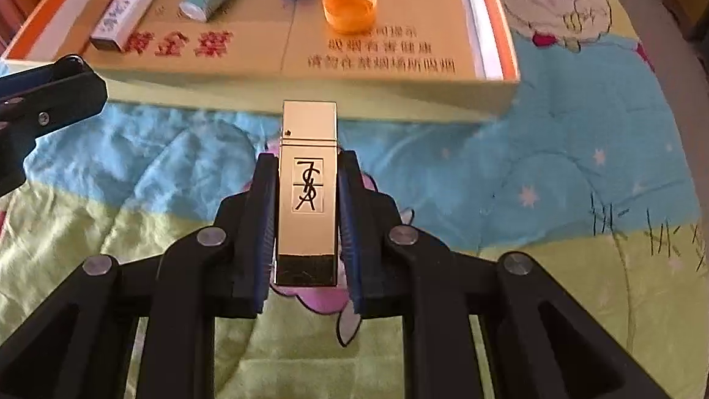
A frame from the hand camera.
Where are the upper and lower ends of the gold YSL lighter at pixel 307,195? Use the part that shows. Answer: 312,101 and 302,287
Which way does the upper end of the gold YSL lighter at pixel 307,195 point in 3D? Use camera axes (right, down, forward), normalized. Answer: (0.01, -0.99, 0.17)
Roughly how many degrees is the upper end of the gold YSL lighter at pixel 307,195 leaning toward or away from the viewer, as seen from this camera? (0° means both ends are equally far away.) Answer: away from the viewer by 11 deg
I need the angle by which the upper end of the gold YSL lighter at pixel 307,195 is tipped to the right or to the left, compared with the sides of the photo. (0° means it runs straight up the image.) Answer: to the right by 3 deg
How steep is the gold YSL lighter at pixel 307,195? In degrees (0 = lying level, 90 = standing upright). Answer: 10 deg
